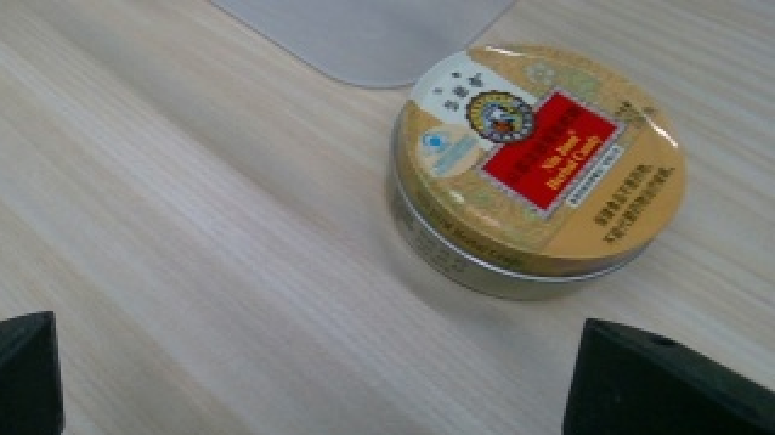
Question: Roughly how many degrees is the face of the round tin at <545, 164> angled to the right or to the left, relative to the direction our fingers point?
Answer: Left by 1 deg.

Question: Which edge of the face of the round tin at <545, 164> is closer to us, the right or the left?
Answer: Left.

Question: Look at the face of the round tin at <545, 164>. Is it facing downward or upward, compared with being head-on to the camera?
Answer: Up.

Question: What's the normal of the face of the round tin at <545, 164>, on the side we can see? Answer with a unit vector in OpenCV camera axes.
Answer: x=0.20, y=-0.54, z=-0.81

